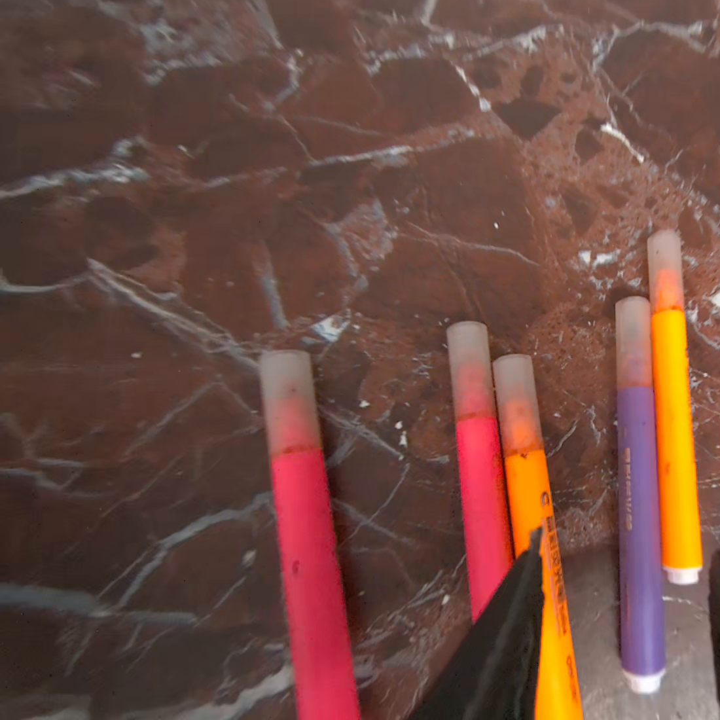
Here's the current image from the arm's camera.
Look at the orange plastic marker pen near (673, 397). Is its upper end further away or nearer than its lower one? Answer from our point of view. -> Further away
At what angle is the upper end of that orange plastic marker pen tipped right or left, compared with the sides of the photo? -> Left by 4°
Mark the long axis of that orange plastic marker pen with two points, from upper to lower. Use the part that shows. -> (661, 230) and (686, 584)
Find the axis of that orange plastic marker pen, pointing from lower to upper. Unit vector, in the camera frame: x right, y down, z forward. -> (0.10, -0.97, 0.22)
